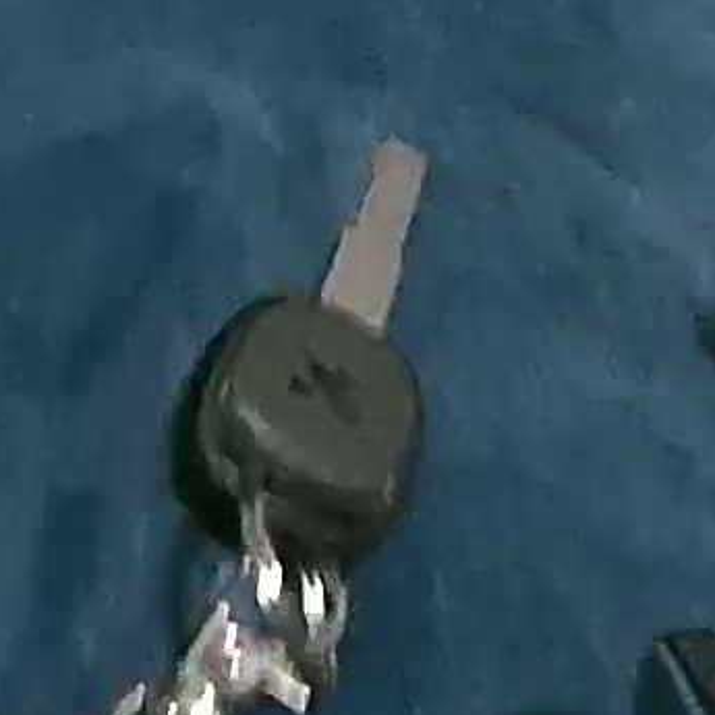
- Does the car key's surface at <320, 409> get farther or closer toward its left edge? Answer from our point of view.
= closer
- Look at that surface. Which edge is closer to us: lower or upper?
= lower
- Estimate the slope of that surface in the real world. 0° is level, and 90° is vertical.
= 3 degrees
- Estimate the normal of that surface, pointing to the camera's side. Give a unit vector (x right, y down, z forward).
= (0.40, -0.56, -0.72)
